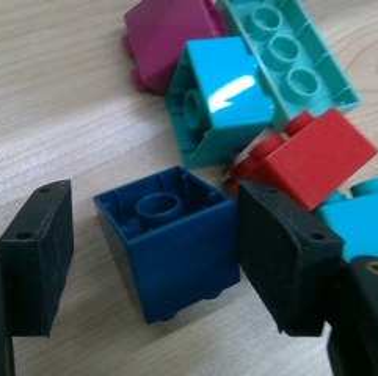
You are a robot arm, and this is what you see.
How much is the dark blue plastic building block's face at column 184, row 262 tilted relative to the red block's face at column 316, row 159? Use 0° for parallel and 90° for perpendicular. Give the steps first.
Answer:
Normal (right, down, forward): (0.55, 0.32, -0.77)
Other normal: (0.26, -0.30, -0.92)
Result: 41 deg
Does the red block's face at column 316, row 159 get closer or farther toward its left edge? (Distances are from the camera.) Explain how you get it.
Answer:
Normal (right, down, forward): (0.26, -0.30, -0.92)
Result: Closer
